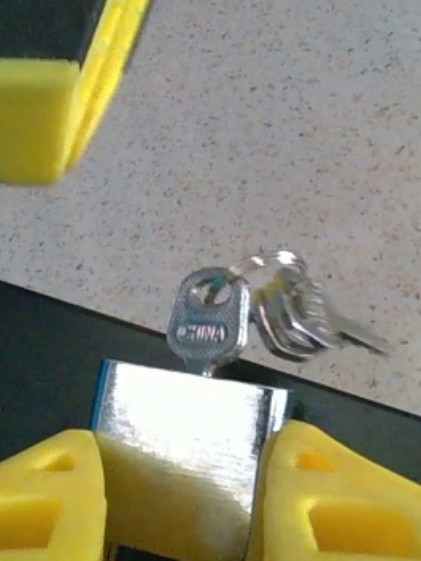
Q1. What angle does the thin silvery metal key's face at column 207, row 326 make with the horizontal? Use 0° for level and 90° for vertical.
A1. 6 deg.

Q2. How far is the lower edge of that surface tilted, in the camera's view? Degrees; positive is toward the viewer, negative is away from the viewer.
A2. 14

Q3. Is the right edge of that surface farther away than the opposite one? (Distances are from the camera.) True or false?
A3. False.

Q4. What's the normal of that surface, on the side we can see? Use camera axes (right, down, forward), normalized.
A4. [-0.28, -0.30, -0.91]

